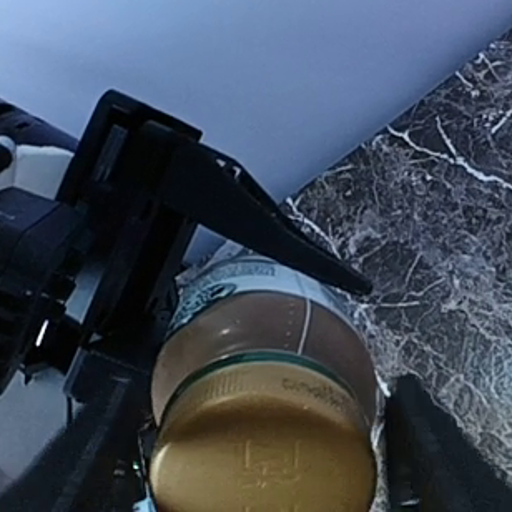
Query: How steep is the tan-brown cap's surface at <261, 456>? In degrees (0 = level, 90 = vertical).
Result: 49°
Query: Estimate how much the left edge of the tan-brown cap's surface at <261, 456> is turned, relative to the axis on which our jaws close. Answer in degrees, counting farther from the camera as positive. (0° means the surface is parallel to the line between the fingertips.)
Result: -2
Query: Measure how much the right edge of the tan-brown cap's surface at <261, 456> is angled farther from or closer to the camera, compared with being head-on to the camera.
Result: farther by 1°
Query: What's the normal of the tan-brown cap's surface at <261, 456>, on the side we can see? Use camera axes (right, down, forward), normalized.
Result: x=0.01, y=-0.08, z=-1.00
